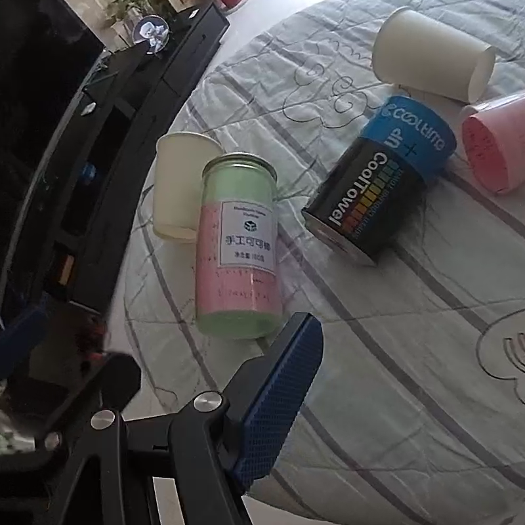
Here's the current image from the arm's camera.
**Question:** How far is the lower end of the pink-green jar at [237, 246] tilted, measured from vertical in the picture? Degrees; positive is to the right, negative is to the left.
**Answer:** -1

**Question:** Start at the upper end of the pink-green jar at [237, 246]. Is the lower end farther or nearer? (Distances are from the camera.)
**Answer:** Nearer.

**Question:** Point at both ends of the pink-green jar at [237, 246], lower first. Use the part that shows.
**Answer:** [239, 339] and [243, 152]

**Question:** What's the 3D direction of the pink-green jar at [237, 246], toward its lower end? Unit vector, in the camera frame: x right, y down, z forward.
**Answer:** [0.01, 0.91, -0.41]

